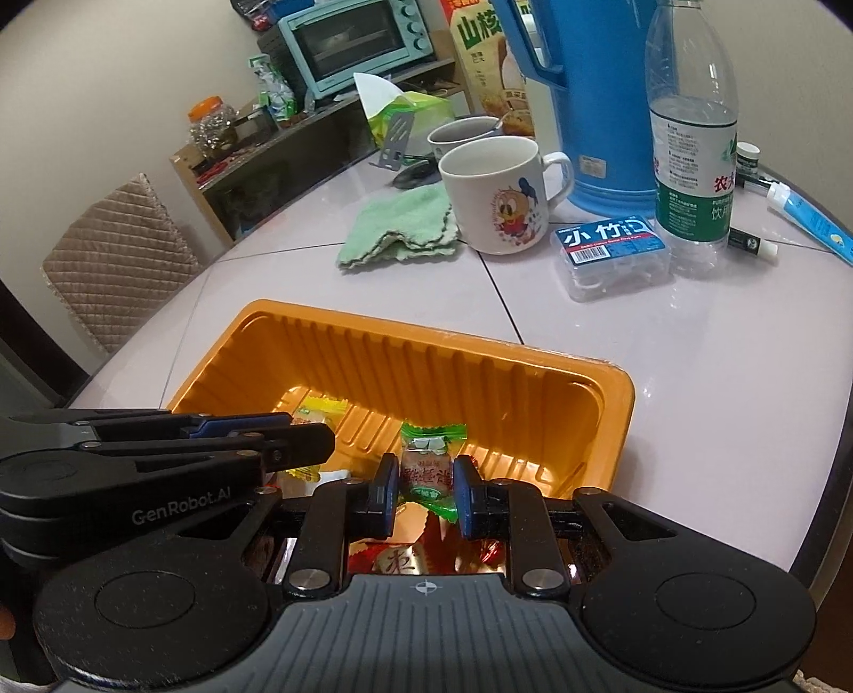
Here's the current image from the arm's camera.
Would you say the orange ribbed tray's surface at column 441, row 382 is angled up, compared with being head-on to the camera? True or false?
false

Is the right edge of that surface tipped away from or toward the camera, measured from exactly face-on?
toward the camera

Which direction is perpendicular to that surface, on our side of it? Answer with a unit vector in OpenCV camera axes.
(-0.52, 0.55, -0.66)

